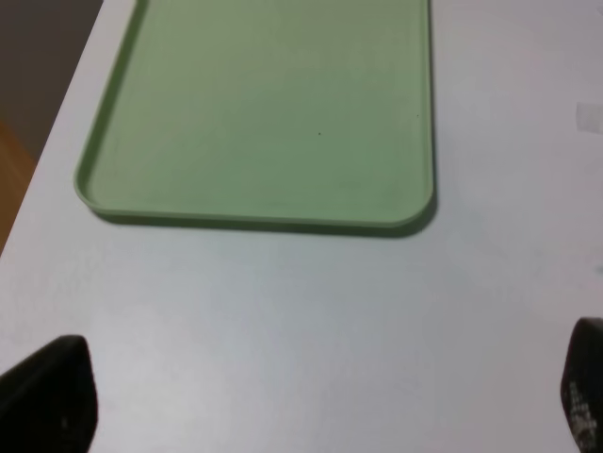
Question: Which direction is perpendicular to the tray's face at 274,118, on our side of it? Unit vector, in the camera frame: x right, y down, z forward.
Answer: x=-0.05, y=-0.51, z=-0.86

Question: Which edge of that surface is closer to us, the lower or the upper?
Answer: lower

